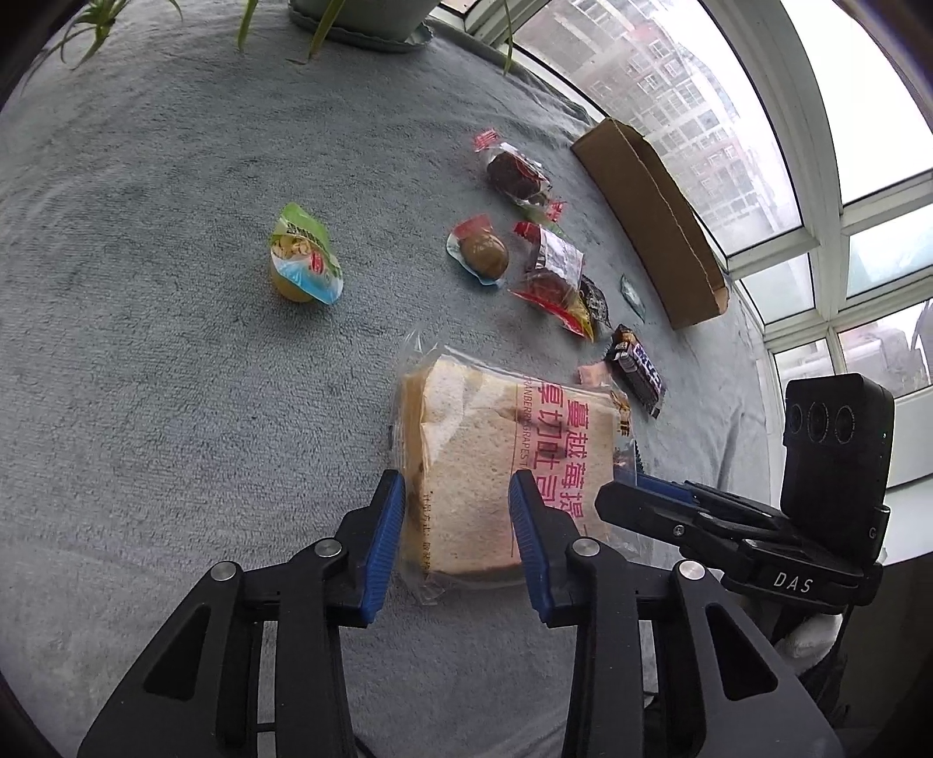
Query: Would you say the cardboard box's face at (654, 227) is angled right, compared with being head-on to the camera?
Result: no
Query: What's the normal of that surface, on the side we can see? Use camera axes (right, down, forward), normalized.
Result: x=-0.70, y=0.44, z=-0.56
